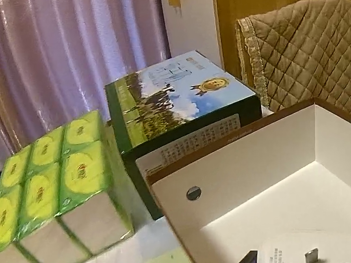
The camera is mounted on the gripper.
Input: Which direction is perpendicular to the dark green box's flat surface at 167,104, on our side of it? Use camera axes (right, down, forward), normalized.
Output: x=-0.29, y=-0.81, z=-0.52
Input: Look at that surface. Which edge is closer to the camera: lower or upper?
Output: the lower edge
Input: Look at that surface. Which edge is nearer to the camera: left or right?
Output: the right edge
